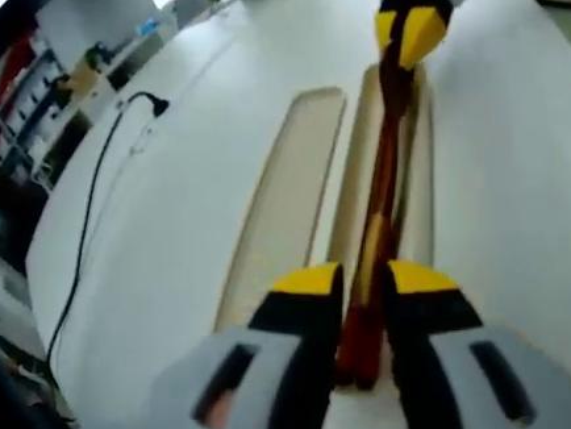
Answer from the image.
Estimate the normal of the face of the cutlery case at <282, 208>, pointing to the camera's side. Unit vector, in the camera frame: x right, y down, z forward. (-0.46, -0.47, -0.76)
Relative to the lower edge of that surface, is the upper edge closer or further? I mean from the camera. Further.
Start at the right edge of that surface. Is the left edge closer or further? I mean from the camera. Further.
